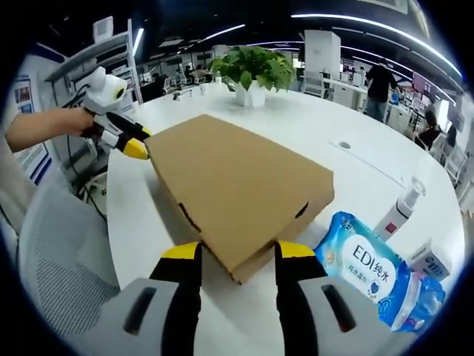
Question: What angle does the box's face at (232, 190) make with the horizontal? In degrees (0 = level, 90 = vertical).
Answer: 1°.

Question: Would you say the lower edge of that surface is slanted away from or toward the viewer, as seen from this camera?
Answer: Toward.

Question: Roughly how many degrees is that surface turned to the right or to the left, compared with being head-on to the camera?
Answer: 6° left.

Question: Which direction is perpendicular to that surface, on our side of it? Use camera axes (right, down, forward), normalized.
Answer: [-0.06, -0.74, -0.67]

